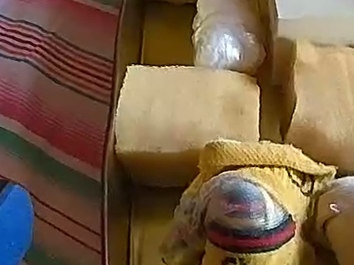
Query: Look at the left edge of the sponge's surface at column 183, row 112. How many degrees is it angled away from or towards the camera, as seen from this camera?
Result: Towards the camera by 2°.
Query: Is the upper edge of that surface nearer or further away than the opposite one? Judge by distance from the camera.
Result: Further away.
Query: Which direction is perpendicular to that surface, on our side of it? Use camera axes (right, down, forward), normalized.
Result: x=0.01, y=-0.64, z=-0.77
